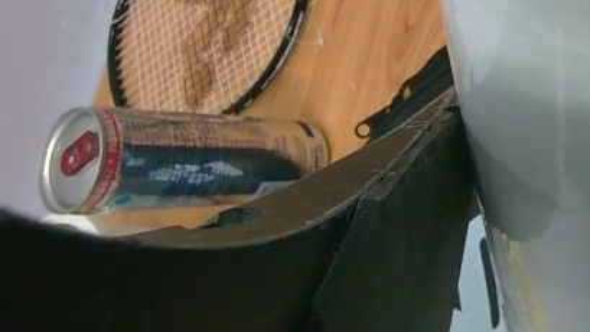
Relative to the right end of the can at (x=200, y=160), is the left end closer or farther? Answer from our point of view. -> closer
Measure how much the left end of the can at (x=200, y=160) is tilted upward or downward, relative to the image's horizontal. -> down by 3°
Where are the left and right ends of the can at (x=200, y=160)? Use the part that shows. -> (x=41, y=169) and (x=328, y=153)
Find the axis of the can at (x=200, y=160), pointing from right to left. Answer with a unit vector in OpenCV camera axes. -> x=-0.80, y=0.02, z=-0.60
